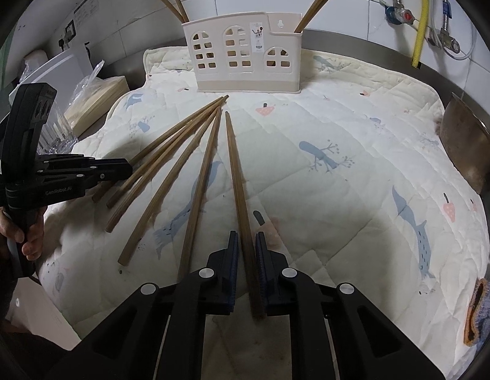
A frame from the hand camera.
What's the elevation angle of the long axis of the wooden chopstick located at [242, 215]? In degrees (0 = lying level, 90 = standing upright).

0°

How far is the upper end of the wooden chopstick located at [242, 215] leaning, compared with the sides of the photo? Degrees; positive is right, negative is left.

-9

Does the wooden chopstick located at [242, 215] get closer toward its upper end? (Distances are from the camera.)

no

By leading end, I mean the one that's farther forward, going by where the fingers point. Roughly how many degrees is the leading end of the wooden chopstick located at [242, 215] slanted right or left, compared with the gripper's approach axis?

10° left

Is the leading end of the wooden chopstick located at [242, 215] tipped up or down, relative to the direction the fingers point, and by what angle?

36° up

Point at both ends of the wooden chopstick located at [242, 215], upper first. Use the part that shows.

[227, 111] and [259, 318]

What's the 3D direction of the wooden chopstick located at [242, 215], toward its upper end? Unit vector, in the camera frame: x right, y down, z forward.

x=-0.14, y=-0.77, z=0.63

